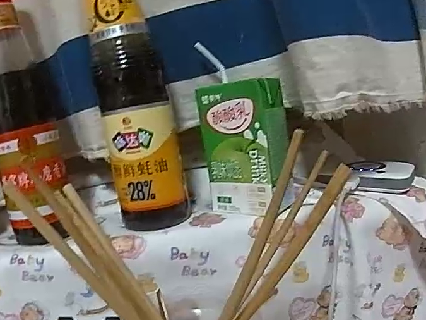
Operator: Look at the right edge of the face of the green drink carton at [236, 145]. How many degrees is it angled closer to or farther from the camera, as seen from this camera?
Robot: closer to the camera by 33 degrees
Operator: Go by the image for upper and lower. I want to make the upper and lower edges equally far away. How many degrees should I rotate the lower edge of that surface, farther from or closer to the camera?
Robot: turn it closer to the camera by 10 degrees
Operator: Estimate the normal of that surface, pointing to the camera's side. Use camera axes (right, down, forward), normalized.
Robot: (-0.59, 0.17, -0.79)
